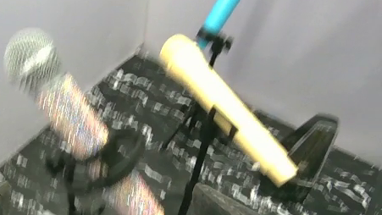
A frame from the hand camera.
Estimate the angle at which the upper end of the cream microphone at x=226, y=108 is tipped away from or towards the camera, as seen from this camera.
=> Away by 15 degrees
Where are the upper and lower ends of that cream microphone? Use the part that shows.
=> x=164, y=43 and x=292, y=177
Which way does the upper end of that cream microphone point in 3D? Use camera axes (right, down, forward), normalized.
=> (-0.63, -0.71, 0.30)
